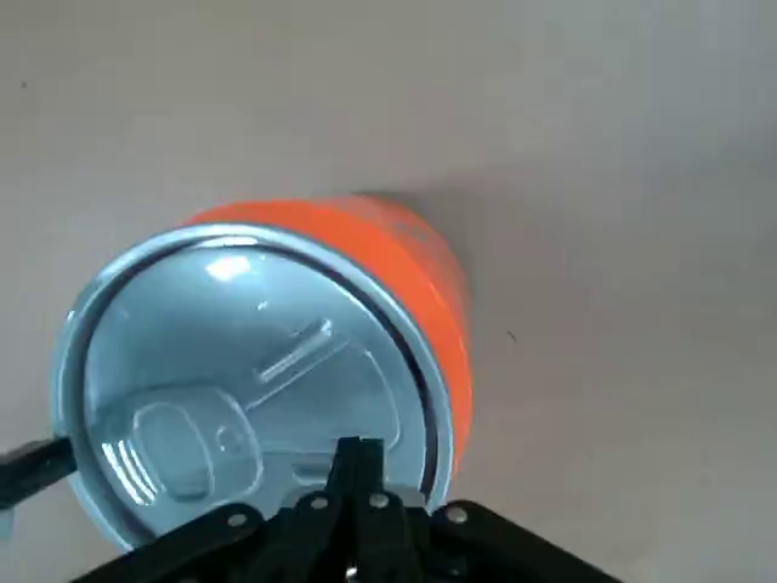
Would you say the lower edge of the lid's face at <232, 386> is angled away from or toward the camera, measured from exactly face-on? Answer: Away
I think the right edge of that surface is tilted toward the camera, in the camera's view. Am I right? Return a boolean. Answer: True
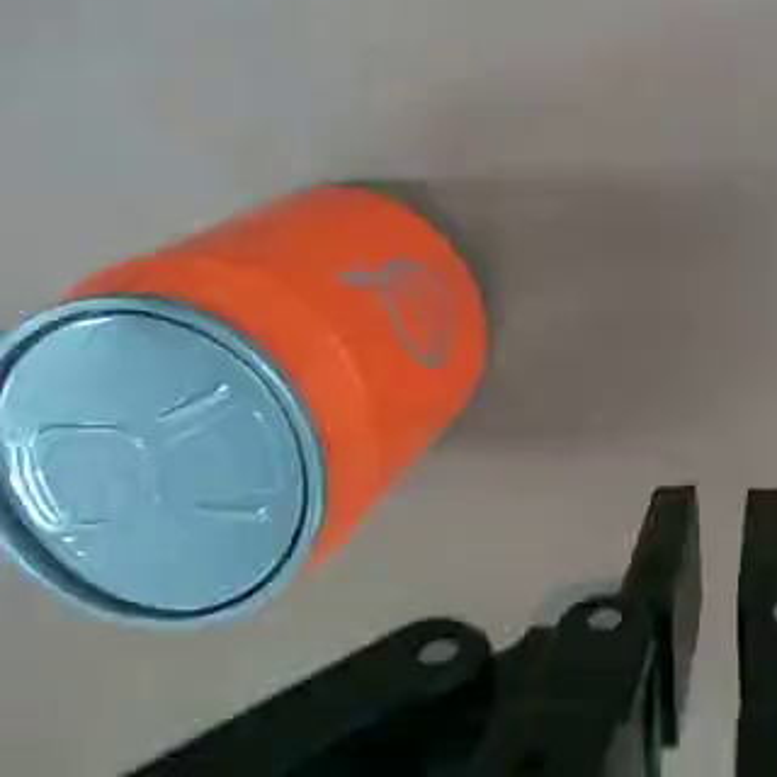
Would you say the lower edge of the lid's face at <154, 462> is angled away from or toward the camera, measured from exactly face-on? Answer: Away
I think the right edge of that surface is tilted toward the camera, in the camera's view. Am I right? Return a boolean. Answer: True
